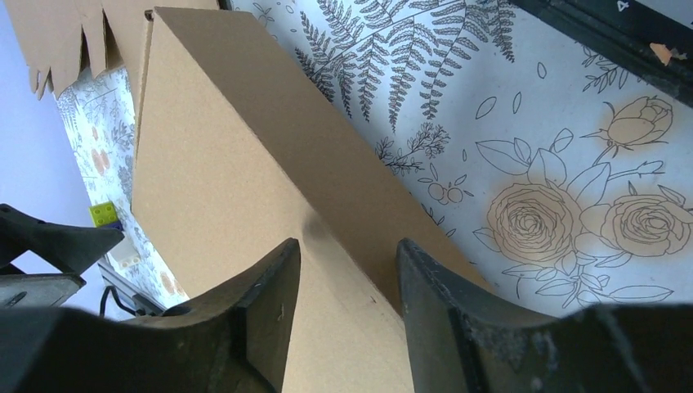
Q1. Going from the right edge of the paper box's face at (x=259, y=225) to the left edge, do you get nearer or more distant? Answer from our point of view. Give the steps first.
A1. Normal (right, down, forward): [-0.60, 0.33, -0.73]
Result: More distant

